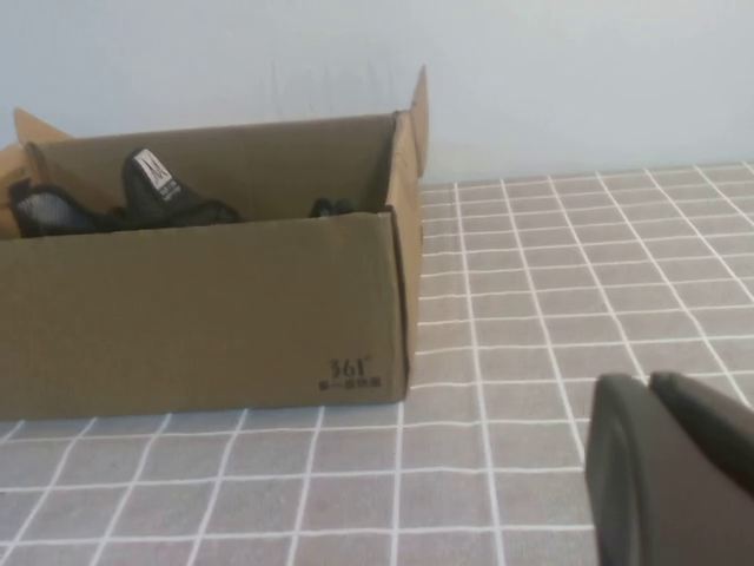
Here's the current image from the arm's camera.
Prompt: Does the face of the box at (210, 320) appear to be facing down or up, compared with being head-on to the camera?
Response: Down.

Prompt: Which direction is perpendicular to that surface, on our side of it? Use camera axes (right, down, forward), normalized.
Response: x=-0.05, y=0.49, z=-0.87

